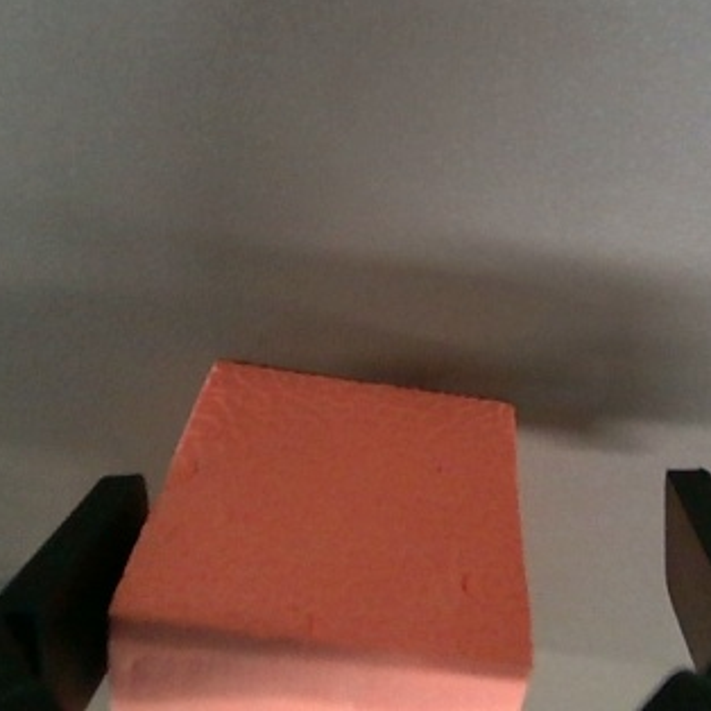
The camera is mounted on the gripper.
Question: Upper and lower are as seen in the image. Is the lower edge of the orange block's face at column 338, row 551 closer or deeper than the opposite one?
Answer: Closer.

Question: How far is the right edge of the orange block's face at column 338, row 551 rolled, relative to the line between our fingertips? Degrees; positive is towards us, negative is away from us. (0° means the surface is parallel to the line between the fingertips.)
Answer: -11

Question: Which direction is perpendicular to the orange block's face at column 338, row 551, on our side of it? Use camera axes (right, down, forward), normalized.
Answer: x=0.11, y=-0.77, z=-0.63

